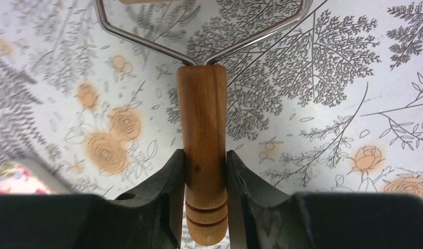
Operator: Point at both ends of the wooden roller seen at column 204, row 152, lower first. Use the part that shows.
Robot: column 206, row 245 and column 201, row 66
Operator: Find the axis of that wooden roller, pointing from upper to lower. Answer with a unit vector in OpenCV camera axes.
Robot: x=0.02, y=0.97, z=0.24
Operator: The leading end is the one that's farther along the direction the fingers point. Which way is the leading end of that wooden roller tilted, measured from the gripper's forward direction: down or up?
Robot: up
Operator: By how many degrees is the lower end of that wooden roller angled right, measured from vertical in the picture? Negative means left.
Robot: 2
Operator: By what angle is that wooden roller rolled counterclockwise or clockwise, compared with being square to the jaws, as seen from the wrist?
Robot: counterclockwise by 1°
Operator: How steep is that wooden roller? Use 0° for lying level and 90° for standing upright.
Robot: 10°
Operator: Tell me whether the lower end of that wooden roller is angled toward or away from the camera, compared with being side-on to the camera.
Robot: away from the camera
